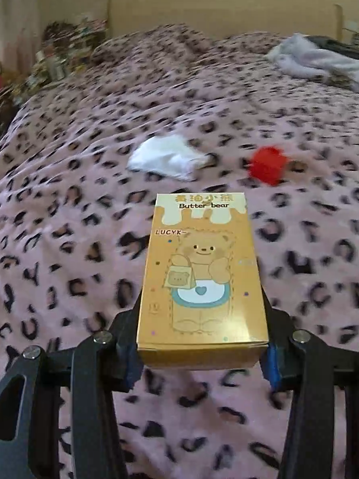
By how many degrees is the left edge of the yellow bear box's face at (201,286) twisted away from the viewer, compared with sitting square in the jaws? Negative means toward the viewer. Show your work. Normal (right, down, forward): [-0.07, -0.61, -0.79]
Line between the fingertips: [1.00, 0.01, -0.08]
Result: 1
